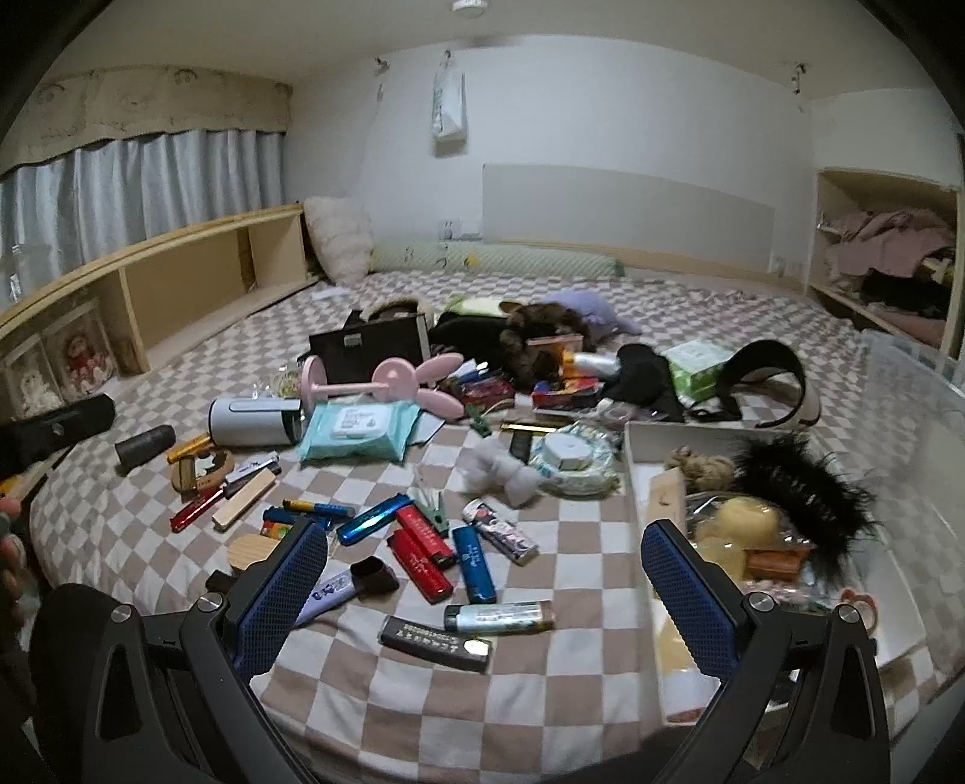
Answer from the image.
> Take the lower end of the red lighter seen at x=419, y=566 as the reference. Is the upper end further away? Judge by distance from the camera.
Yep.
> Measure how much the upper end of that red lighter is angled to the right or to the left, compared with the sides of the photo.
36° to the left.
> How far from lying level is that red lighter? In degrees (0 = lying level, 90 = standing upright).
2°.
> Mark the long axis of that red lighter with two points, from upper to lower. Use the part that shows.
x=394, y=531 and x=445, y=600
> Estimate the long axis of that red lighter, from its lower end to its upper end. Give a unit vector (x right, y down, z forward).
(-0.58, -0.36, 0.73)
